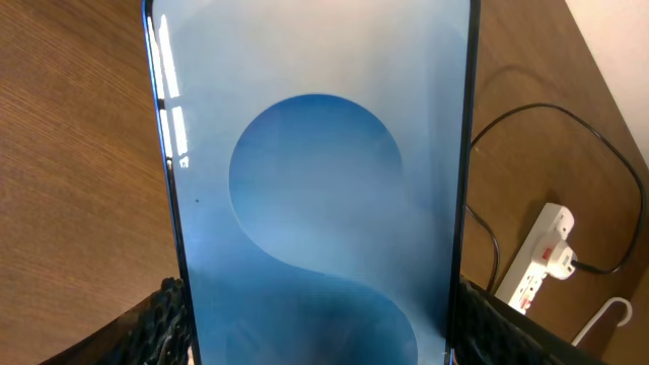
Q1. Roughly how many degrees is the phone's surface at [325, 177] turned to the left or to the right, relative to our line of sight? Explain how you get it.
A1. Normal (right, down, forward): [0.04, 0.21, -0.98]
Result: 2 degrees to the right

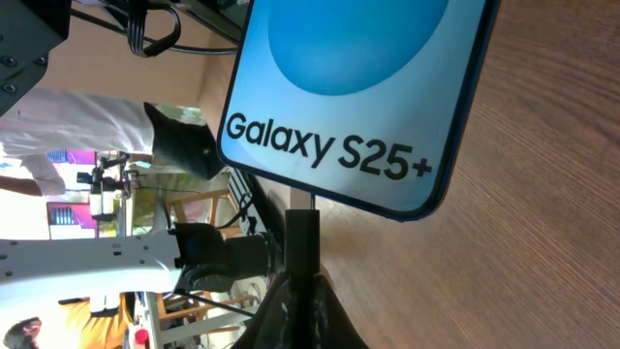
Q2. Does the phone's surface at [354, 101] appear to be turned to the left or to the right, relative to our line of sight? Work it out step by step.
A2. Normal (right, down, forward): [-0.47, -0.08, -0.88]
Result: to the left

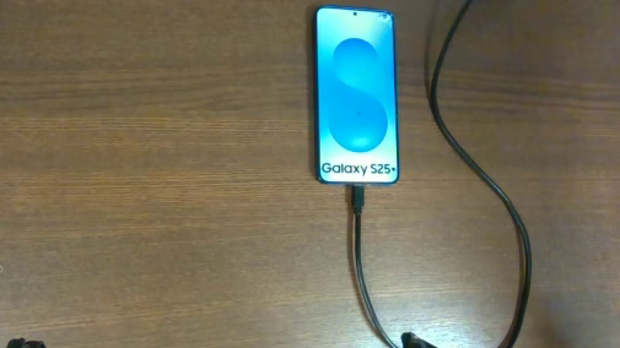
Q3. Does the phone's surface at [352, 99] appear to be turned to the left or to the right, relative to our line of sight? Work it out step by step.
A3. Normal (right, down, forward): [0.31, -0.17, -0.93]
Result: to the right

